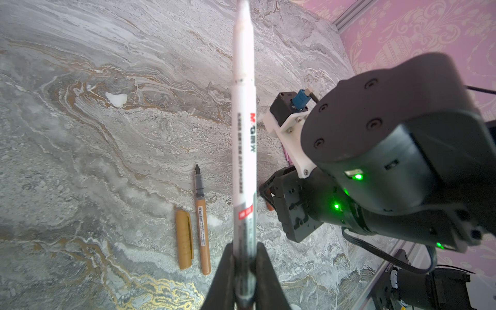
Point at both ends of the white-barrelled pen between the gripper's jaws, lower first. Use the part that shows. <245, 308> and <243, 0>
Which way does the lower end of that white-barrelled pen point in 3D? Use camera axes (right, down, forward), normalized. x=0.00, y=0.99, z=0.11
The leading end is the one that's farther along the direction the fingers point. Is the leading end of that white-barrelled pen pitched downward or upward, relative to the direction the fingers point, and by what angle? Upward by 69 degrees
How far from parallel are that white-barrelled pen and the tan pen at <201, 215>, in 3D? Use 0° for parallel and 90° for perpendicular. 21 degrees
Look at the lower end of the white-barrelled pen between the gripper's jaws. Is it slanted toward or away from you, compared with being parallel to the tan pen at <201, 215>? Away from me
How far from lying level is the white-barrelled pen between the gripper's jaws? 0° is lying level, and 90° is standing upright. 21 degrees
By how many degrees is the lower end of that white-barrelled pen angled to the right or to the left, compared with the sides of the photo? 0 degrees
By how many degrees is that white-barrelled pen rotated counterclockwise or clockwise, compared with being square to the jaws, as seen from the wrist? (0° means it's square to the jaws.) 0 degrees
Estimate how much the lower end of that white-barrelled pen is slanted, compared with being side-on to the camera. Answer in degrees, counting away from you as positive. 10
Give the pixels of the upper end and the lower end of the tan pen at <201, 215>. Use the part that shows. <197, 163> and <206, 274>
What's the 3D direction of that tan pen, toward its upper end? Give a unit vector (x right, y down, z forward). x=-0.16, y=-0.96, z=0.22
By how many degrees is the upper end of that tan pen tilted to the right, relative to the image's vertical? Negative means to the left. -5
